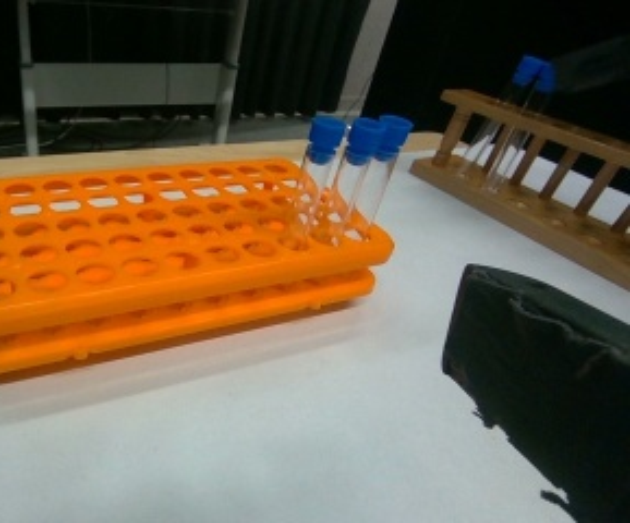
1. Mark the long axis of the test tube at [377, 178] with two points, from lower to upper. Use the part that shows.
[354, 235] and [401, 116]
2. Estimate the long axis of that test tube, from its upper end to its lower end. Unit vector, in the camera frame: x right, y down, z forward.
[-0.27, 0.78, 0.56]
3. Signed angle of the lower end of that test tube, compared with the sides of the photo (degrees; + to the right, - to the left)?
-22
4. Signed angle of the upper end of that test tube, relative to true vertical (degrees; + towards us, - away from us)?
2
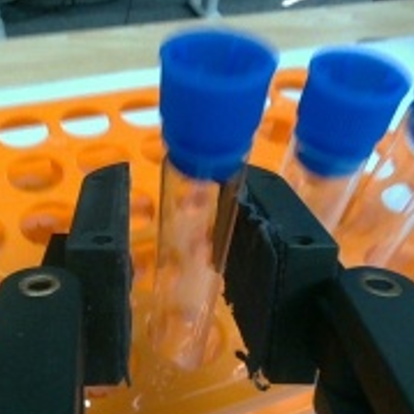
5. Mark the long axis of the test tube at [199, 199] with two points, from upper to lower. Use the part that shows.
[223, 30] and [175, 367]
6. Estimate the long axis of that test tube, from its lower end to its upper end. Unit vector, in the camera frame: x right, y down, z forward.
[0.11, -0.71, -0.69]
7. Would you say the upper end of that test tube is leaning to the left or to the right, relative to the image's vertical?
right
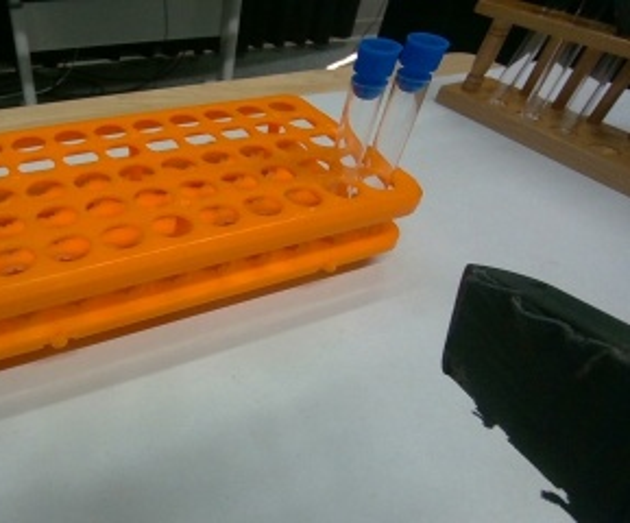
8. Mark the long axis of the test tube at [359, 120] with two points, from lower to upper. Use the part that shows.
[342, 195] and [379, 38]
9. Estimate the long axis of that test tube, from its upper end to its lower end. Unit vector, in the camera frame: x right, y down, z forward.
[-0.13, 0.63, 0.76]
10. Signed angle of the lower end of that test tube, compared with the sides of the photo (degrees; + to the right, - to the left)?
-13
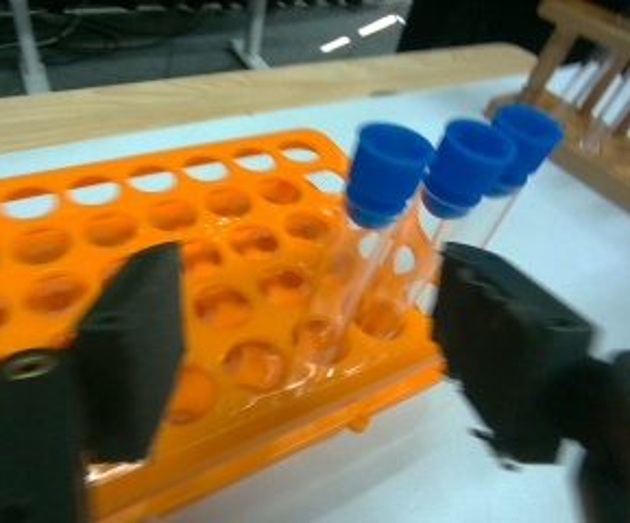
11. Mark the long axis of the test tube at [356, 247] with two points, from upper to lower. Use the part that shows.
[403, 127] and [311, 362]
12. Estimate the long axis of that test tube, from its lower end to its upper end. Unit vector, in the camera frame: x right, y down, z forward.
[0.20, -0.65, -0.74]
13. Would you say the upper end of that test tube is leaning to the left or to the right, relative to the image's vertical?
right
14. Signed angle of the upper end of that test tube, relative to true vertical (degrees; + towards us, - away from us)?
2
